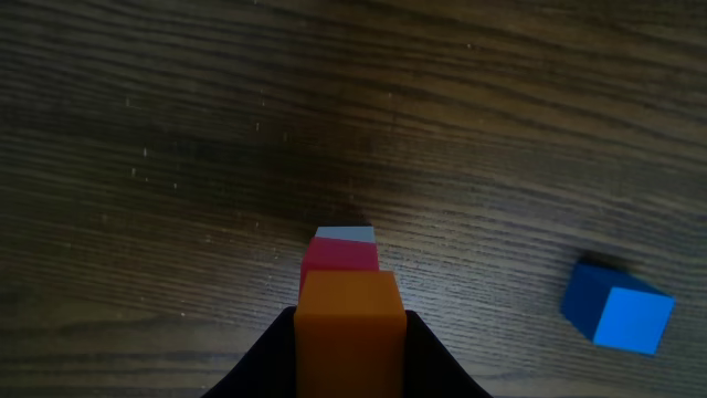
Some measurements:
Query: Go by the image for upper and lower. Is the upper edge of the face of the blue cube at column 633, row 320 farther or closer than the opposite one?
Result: Closer
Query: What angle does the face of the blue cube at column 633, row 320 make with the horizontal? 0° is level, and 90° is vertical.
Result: 1°
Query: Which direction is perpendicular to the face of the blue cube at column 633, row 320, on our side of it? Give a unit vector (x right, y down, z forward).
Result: [-0.03, 0.17, -0.99]
